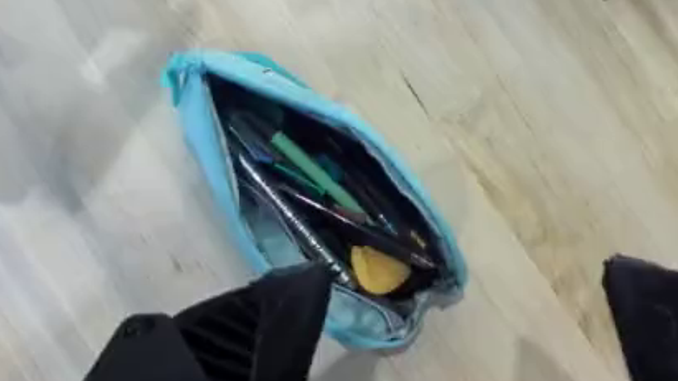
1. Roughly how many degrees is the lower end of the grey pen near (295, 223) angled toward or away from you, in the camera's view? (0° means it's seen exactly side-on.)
toward me by 1 degree
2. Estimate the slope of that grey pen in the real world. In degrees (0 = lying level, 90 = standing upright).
11 degrees
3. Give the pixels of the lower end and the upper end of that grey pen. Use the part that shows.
(355, 289) and (232, 153)
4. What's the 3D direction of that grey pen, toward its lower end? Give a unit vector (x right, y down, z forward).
x=0.65, y=0.76, z=-0.01
